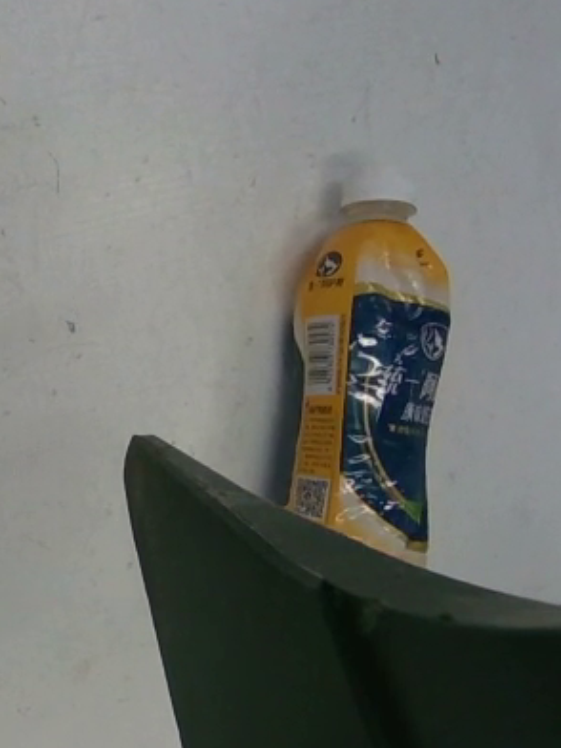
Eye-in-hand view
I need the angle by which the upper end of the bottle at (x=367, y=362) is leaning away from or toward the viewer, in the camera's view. 11 degrees away
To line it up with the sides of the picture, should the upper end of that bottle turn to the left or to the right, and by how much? turn it 4 degrees left
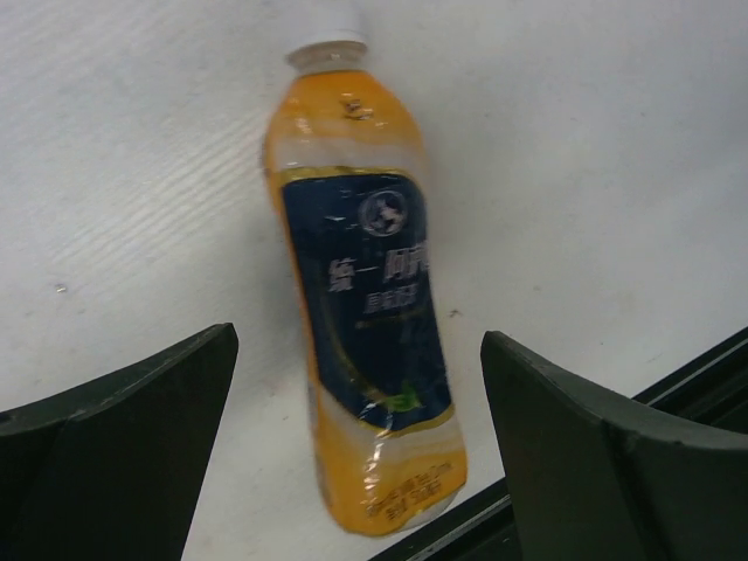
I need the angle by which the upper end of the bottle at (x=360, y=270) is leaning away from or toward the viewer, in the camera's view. 11 degrees toward
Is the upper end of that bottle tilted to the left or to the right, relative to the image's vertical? left
